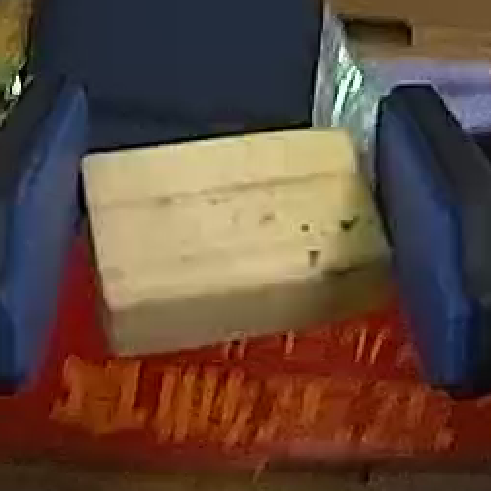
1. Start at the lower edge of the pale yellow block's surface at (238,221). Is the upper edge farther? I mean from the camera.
yep
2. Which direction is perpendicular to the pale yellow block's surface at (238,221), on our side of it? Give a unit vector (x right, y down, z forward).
(-0.04, -0.55, -0.83)
